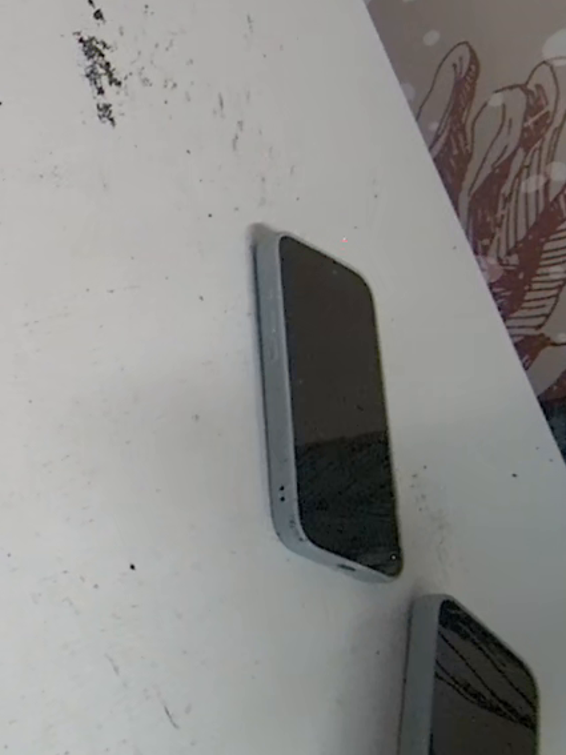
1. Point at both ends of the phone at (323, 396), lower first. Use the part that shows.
(351, 580) and (296, 220)
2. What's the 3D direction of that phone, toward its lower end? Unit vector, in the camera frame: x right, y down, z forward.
x=0.11, y=0.94, z=-0.33
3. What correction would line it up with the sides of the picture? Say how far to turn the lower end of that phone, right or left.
turn it left by 9 deg
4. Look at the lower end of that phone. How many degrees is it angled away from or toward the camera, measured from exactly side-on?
toward by 19 deg
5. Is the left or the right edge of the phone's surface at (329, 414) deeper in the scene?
right
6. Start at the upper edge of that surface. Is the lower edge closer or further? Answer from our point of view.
closer
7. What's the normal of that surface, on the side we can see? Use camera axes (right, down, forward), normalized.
x=0.83, y=-0.26, z=-0.49
